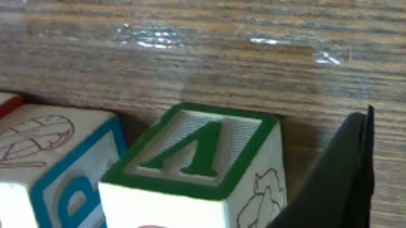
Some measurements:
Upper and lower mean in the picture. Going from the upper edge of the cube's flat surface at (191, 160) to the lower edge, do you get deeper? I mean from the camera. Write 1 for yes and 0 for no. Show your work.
Normal (right, down, forward): (-0.19, -0.81, -0.56)
Result: 0
